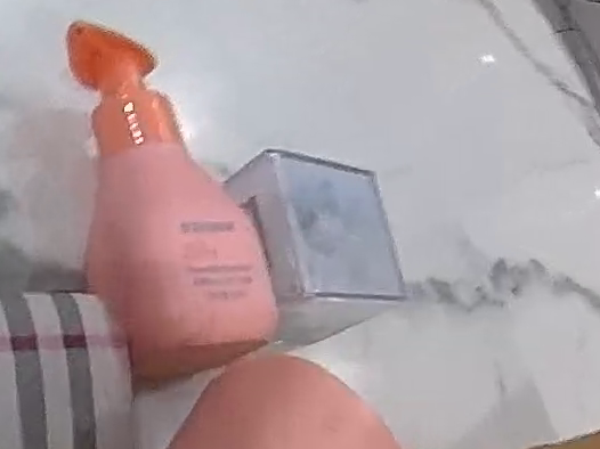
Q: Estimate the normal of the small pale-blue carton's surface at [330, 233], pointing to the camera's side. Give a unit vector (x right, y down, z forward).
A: x=0.62, y=-0.39, z=-0.68
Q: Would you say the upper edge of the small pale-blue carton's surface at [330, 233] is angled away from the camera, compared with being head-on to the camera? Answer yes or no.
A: yes
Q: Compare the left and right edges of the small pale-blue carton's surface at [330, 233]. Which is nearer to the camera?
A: left
